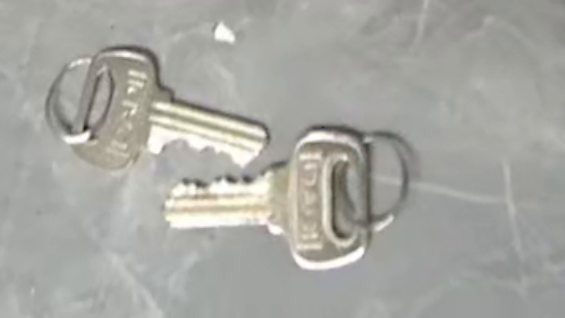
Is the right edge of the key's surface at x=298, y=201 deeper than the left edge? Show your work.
Normal (right, down, forward): x=-0.27, y=-0.08, z=-0.96
Result: No

